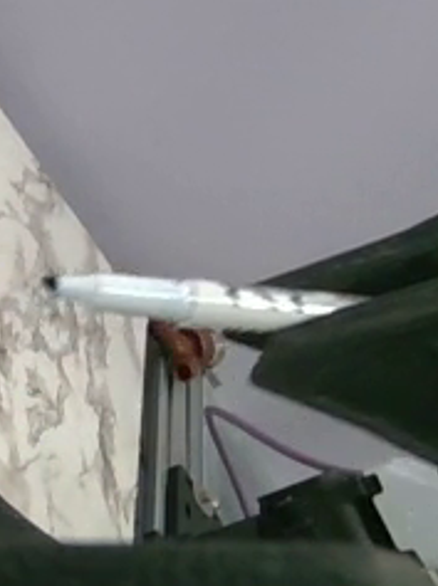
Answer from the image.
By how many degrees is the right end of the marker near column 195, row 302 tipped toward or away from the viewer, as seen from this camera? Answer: 24° away
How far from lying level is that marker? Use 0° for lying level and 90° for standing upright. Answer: 42°
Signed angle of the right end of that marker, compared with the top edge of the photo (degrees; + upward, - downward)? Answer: -5
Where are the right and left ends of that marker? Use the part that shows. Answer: column 361, row 317 and column 44, row 289
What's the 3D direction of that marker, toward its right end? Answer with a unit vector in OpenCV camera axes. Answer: x=0.90, y=0.08, z=0.42
